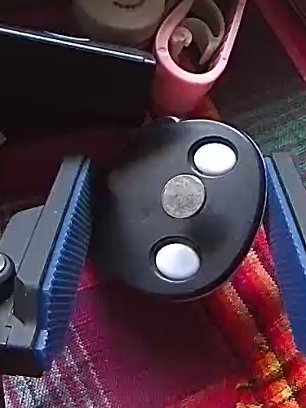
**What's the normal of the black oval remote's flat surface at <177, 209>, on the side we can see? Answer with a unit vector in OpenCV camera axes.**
[-0.17, -0.13, -0.98]

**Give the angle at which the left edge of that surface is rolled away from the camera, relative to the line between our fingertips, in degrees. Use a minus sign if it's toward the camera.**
8

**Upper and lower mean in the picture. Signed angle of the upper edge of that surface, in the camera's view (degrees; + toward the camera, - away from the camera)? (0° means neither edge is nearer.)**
-7

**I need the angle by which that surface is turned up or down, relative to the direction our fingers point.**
up by 42 deg

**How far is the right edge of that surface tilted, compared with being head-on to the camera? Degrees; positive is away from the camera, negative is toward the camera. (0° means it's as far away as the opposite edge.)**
-7

